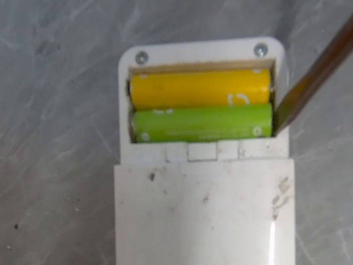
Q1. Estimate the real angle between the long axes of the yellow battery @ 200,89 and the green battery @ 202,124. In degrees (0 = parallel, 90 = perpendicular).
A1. 3 degrees

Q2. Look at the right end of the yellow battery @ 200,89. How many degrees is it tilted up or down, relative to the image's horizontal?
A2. 3 degrees up

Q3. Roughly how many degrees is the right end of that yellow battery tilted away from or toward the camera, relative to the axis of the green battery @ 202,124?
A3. 3 degrees away from the camera

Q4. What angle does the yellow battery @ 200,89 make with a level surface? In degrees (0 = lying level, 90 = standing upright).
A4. 11 degrees

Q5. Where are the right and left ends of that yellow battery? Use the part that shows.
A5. 270,86 and 130,94

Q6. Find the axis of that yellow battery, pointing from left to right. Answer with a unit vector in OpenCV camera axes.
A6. (0.98, -0.06, -0.19)

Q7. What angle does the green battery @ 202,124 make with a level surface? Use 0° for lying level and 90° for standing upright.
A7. 9 degrees

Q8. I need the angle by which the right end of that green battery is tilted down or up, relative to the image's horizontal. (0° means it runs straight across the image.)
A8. 2 degrees up

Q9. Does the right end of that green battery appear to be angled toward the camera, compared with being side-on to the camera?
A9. Yes

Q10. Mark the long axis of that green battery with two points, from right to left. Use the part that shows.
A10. 271,122 and 132,126

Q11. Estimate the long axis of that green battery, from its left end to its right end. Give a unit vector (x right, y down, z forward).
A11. (0.97, -0.04, -0.23)

